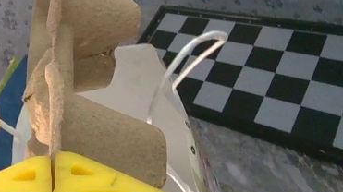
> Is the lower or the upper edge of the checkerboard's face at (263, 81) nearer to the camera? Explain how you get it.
Normal (right, down, forward): (-0.23, -0.56, -0.80)
Result: the lower edge
